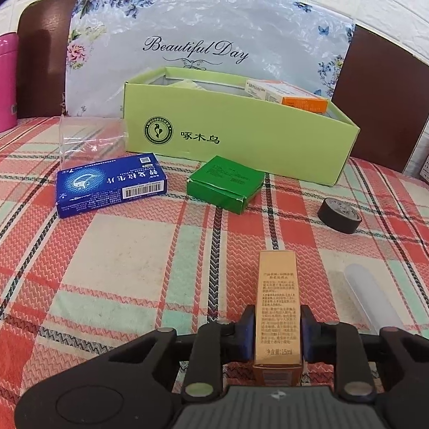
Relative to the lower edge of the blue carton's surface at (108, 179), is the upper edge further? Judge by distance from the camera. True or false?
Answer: True.
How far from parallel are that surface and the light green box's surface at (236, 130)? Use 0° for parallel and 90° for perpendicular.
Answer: 89 degrees.
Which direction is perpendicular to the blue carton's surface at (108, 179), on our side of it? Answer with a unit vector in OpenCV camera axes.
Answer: x=0.14, y=-0.76, z=-0.64
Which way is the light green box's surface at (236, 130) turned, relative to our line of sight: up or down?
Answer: Down.
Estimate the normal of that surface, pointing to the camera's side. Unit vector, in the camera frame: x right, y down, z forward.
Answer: x=-0.10, y=0.62, z=-0.78
